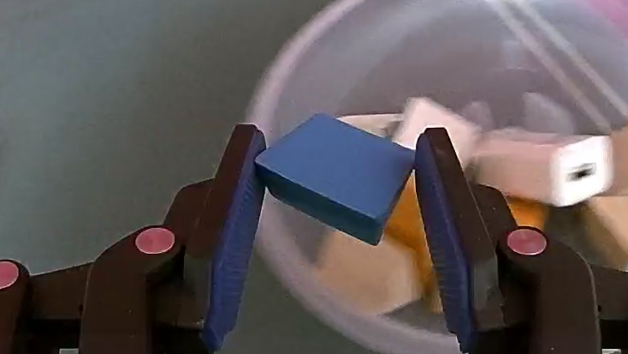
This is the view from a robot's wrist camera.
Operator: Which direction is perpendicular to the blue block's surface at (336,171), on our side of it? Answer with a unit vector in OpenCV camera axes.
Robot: x=0.16, y=-0.73, z=-0.66
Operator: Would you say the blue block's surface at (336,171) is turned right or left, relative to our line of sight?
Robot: right
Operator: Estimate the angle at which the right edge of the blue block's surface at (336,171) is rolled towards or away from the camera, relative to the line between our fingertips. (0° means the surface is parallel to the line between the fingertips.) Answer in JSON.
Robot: {"direction": "away", "degrees": 10}
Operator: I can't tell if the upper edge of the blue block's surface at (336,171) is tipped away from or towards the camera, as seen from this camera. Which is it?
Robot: away
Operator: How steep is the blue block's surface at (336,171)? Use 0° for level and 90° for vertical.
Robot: 27 deg
